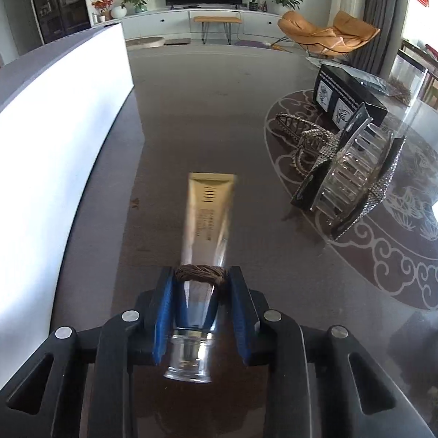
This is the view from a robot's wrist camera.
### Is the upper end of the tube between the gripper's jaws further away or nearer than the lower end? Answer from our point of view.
further away

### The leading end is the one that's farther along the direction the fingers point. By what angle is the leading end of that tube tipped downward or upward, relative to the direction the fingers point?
up by 39°

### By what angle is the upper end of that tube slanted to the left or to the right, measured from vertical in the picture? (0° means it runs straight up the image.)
right by 7°

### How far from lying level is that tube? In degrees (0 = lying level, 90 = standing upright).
4°

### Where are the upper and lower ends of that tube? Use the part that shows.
(213, 172) and (185, 381)

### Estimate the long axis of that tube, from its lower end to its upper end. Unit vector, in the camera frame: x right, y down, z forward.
x=0.07, y=-0.81, z=0.58

